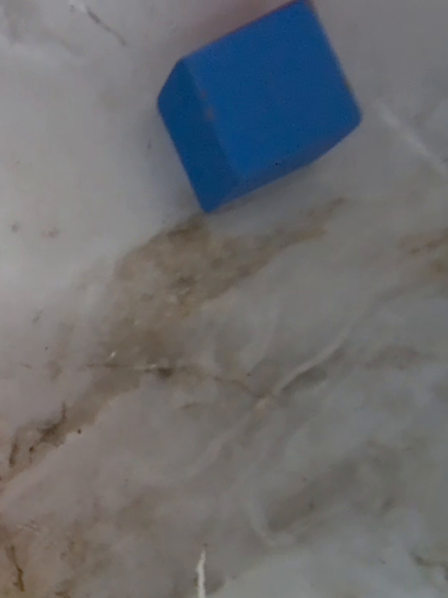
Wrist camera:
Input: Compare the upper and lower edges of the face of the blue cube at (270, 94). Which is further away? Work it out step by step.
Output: Normal (right, down, forward): x=0.41, y=-0.24, z=-0.88
Result: upper
